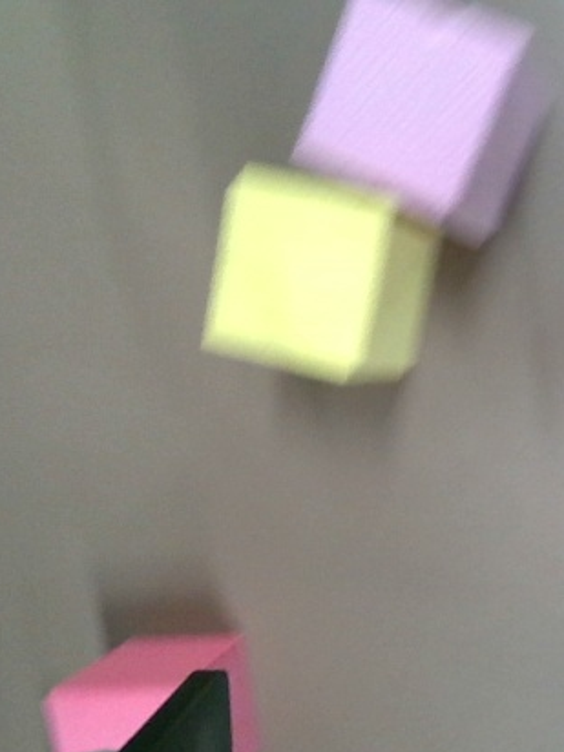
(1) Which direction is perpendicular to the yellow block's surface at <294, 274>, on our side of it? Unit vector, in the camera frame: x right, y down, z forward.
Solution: (-0.43, 0.03, -0.90)
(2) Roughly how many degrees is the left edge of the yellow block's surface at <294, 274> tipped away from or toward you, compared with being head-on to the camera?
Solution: 24 deg away
